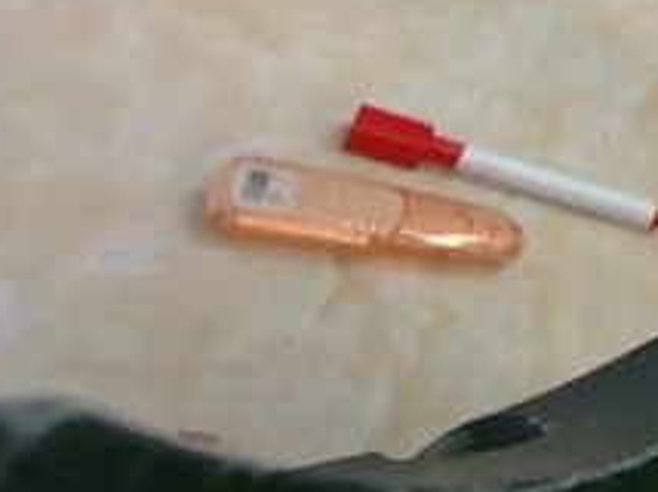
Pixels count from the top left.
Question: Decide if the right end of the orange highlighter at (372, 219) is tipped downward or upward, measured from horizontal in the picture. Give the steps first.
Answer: Ends: right (523, 243); left (206, 193)
Result: Down.

